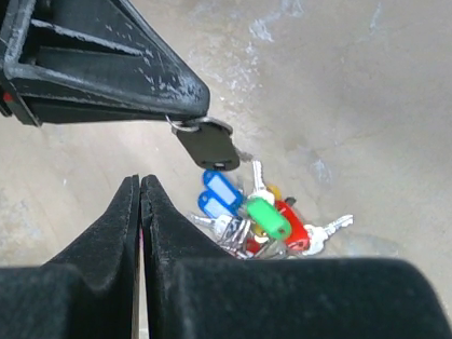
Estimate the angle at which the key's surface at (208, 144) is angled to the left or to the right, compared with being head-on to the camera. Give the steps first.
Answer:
Normal (right, down, forward): (0.12, 0.75, -0.65)
Result: right by 8°
